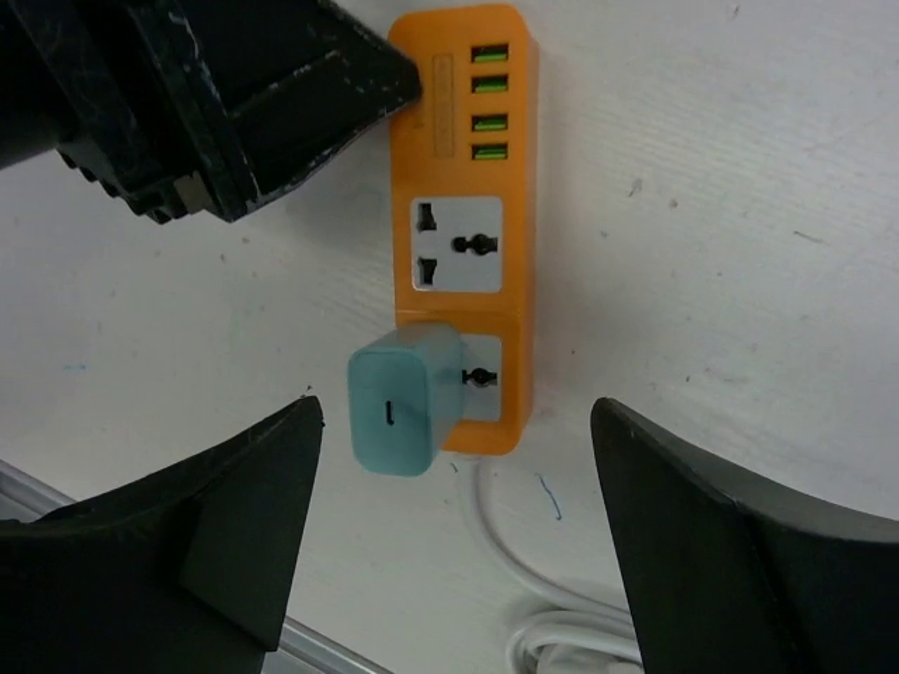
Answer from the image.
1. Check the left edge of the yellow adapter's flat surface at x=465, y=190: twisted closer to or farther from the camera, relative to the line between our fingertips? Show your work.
Normal (right, down, forward): (-0.24, 0.20, -0.95)
Line between the fingertips: (1.00, 0.00, -0.02)
Result: farther
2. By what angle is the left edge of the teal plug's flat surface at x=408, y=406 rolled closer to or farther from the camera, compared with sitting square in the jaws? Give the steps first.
Normal (right, down, forward): (-0.19, 0.23, -0.96)
Line between the fingertips: (1.00, 0.00, -0.02)
Result: 9 degrees farther
